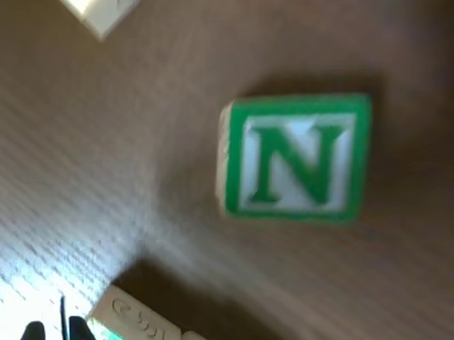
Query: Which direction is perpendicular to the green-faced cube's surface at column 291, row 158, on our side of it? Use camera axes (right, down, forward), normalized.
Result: [0.07, 0.08, -0.99]
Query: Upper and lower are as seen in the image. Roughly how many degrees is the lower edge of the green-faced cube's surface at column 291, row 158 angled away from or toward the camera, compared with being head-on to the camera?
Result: 3 degrees away.
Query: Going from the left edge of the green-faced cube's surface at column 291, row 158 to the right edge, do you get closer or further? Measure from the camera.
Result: Further.
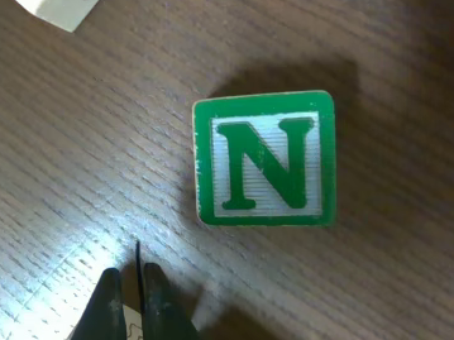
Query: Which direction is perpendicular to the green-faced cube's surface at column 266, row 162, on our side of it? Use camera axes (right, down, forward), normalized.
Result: [0.00, 0.14, -0.99]
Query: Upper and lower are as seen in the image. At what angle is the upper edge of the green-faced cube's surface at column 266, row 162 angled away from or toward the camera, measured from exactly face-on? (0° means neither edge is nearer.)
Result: 7 degrees toward.
